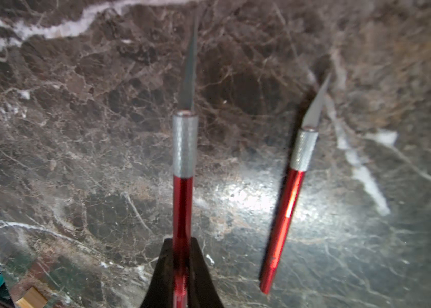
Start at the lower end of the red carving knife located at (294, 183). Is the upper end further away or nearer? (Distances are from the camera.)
nearer
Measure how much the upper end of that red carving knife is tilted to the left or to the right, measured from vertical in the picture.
right by 16 degrees
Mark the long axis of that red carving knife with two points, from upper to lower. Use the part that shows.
(325, 74) and (262, 292)
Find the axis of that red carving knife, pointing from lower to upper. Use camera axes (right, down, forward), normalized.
x=0.10, y=-0.92, z=-0.37
